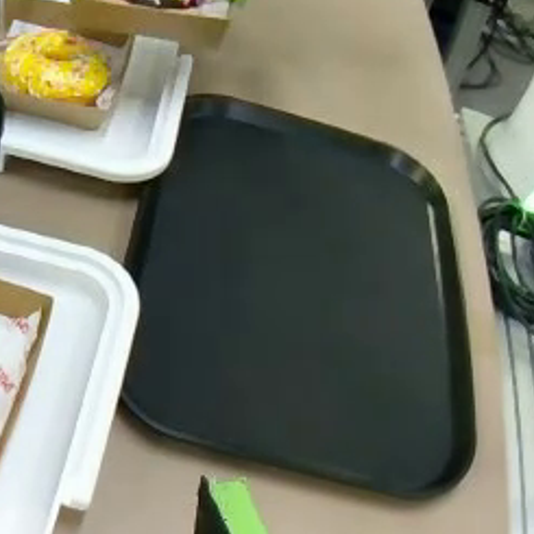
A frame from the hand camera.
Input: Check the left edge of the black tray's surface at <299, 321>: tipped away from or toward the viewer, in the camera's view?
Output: toward
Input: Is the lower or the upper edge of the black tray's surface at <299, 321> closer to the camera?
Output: lower
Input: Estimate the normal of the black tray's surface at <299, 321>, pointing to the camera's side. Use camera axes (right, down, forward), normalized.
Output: x=0.31, y=-0.64, z=-0.70
